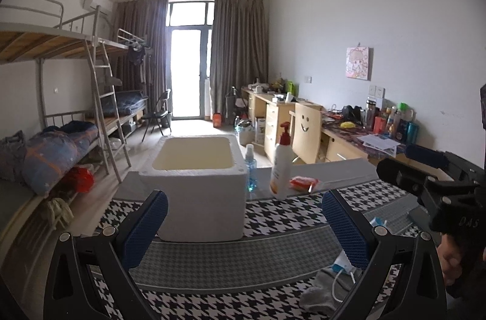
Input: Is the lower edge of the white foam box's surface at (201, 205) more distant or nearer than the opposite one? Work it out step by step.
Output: Normal (right, down, forward): (0.17, 0.47, -0.87)
Result: More distant
